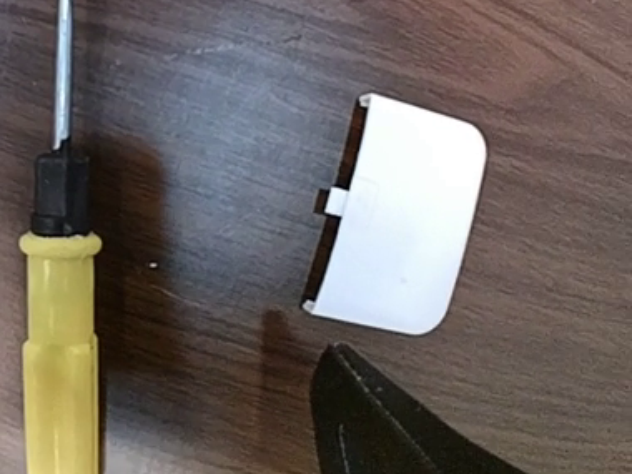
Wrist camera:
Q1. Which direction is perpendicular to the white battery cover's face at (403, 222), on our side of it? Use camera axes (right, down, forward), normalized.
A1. [0.26, 0.12, -0.96]

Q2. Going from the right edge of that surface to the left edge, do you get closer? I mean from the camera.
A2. yes

